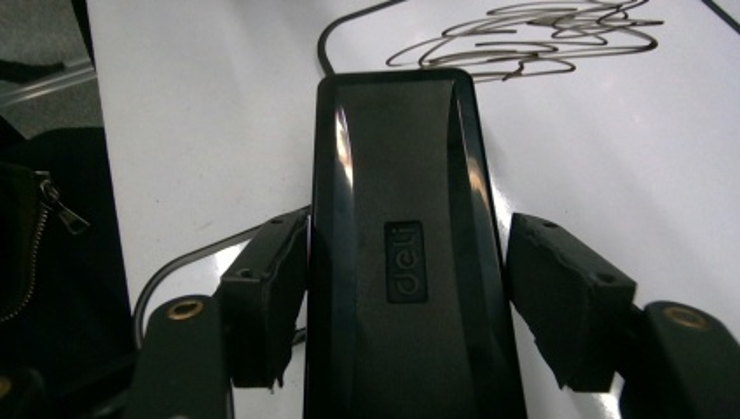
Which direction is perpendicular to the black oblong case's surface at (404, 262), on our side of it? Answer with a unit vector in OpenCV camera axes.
[-0.07, -0.41, -0.91]
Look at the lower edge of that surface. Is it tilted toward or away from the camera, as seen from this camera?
Toward the camera
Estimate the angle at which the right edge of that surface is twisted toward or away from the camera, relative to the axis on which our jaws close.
Toward the camera by 5 deg
